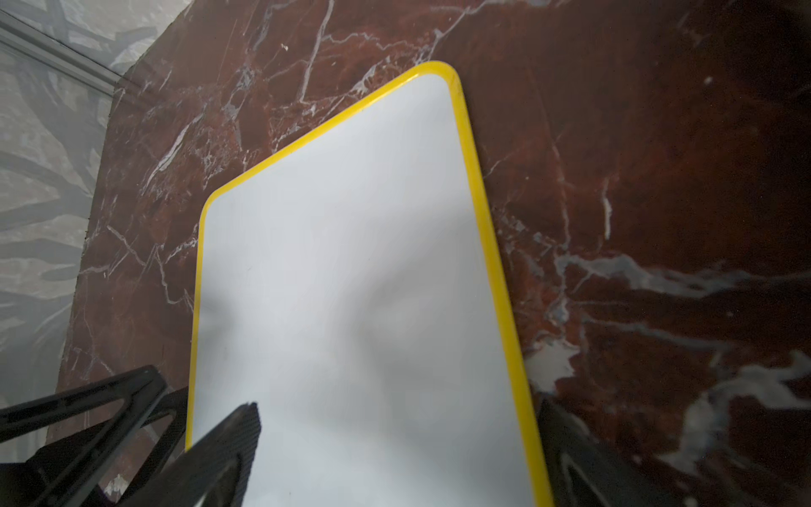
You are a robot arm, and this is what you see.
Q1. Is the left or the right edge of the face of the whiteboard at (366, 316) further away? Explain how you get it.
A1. Normal (right, down, forward): x=-0.47, y=-0.17, z=-0.87
Result: left

